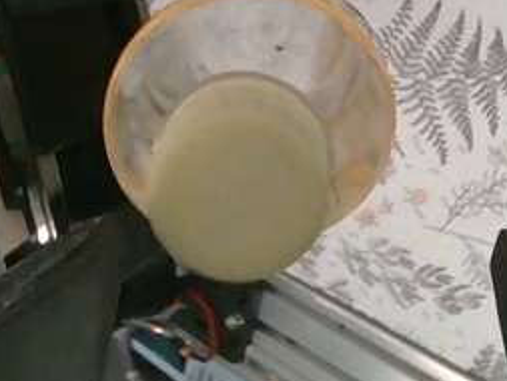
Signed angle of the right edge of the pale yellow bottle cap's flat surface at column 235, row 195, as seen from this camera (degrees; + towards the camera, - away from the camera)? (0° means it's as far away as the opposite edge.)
9
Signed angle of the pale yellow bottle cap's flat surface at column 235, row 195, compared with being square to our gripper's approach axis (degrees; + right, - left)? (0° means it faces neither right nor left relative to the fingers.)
-3
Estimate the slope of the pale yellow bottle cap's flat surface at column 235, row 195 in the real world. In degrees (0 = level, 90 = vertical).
39°.
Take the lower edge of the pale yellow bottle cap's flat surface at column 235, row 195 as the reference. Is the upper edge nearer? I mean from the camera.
Yes.
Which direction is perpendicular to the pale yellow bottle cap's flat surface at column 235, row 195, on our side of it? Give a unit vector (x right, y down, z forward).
x=-0.13, y=0.31, z=-0.94
